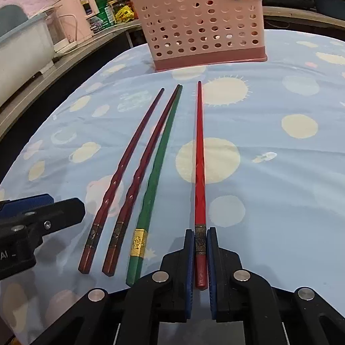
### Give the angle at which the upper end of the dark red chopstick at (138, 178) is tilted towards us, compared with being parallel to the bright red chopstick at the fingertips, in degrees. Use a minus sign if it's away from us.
5

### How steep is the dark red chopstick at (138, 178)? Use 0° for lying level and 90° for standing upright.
1°

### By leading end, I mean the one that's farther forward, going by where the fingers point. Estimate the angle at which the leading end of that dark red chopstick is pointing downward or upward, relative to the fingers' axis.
Up by 40°

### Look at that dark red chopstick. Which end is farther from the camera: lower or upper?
Upper

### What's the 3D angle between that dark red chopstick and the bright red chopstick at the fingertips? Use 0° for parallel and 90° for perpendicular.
9°

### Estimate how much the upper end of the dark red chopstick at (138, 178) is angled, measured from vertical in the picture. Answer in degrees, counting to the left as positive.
-21

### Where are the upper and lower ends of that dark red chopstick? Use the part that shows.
(179, 84) and (106, 275)

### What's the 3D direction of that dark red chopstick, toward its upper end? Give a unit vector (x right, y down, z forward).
[0.22, -0.78, 0.59]

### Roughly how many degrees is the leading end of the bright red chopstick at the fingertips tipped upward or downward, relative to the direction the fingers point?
Up by 38°

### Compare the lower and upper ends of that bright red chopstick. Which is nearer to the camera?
Lower

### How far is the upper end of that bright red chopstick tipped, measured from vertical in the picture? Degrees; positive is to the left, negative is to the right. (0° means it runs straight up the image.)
1

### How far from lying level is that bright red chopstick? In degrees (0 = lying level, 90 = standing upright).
1°

